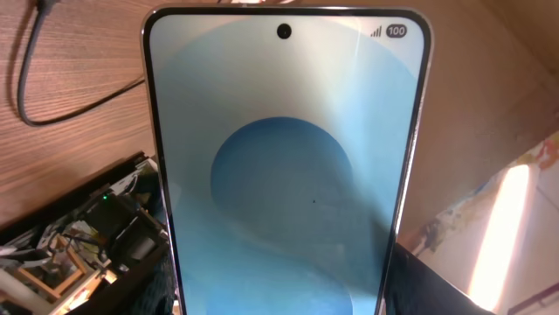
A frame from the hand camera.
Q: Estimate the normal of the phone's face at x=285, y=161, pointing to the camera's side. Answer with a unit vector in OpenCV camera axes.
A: (-0.03, 0.35, -0.94)
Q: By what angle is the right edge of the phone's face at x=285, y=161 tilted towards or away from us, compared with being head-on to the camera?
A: Towards us by 1 deg.
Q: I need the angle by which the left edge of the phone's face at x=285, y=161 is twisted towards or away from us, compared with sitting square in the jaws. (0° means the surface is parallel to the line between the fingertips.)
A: Away from us by 2 deg.
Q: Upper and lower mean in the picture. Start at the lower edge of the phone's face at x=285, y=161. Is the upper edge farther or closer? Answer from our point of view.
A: Closer.
